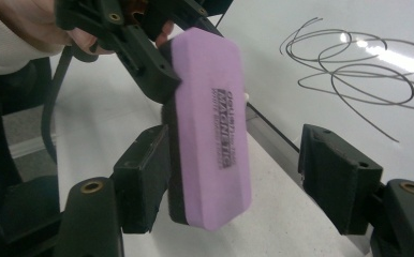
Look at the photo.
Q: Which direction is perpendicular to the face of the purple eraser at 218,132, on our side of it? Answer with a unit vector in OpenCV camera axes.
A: [0.65, -0.09, -0.75]
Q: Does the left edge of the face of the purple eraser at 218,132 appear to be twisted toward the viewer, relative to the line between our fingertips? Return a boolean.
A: True
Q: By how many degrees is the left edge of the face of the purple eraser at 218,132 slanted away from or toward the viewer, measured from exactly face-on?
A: 44° toward.
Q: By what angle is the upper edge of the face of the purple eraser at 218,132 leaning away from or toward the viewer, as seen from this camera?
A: 6° away.
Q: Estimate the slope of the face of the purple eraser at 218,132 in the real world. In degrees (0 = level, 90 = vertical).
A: 56°.
